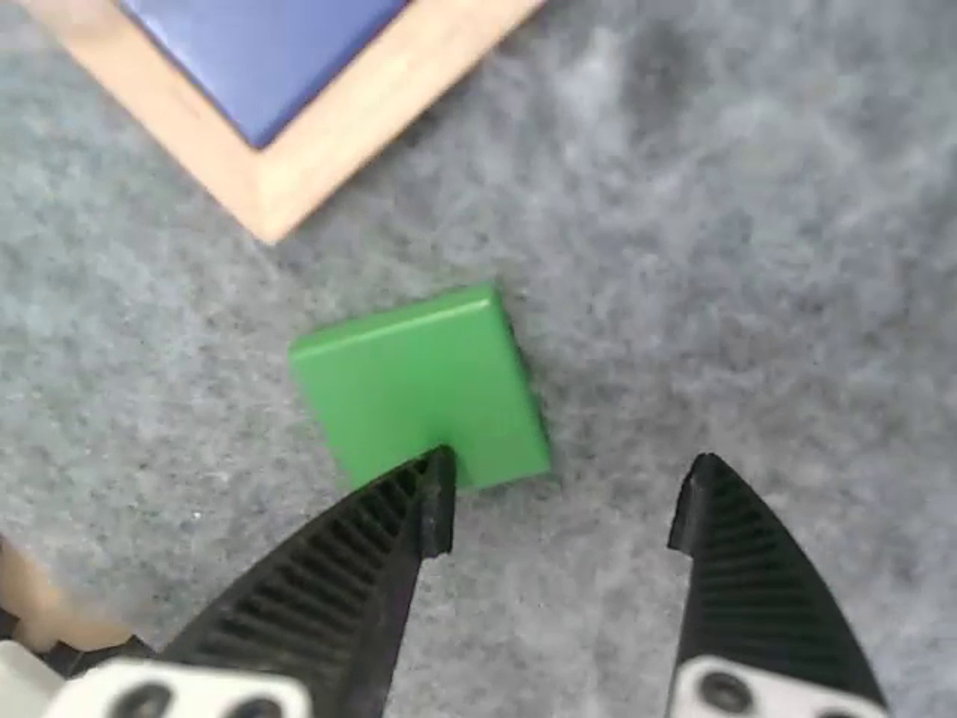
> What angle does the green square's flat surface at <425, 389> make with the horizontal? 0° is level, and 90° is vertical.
2 deg
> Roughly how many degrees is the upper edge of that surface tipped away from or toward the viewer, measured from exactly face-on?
31 deg toward
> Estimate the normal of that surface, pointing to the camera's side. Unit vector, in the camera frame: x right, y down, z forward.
x=-0.05, y=0.48, z=-0.88
